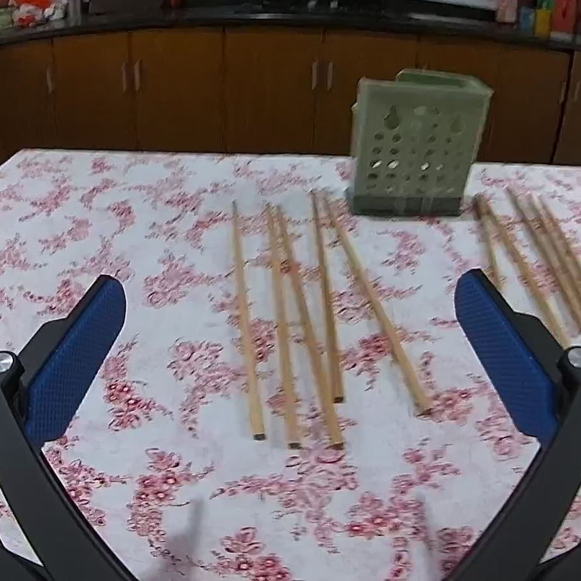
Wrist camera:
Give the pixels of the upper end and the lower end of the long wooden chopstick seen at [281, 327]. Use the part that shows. [270, 204] and [295, 448]
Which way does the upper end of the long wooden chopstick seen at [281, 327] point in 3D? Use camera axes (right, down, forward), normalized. [-0.09, -0.68, 0.73]
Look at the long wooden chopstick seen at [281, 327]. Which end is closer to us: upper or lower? Lower.
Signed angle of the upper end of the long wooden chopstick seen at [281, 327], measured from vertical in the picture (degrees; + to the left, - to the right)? 6
